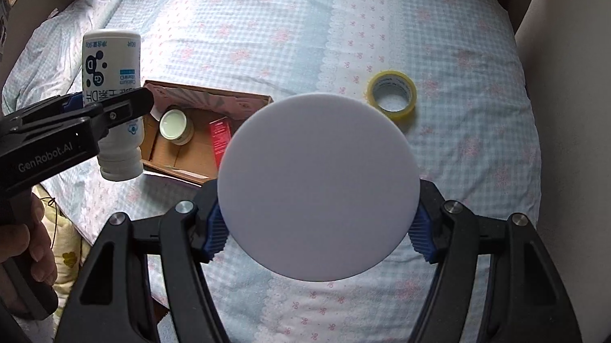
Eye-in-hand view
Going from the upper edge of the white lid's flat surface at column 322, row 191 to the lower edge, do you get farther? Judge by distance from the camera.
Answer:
yep
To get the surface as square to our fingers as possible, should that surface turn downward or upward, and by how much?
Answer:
turn it down by 26°
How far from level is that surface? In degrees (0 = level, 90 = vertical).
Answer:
17°
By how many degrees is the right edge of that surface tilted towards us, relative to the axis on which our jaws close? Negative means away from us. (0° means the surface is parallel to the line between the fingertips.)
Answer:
1
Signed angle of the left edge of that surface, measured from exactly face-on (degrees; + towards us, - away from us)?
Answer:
0
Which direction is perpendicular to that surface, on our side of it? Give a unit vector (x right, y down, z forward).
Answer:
(-0.07, 0.12, -0.99)
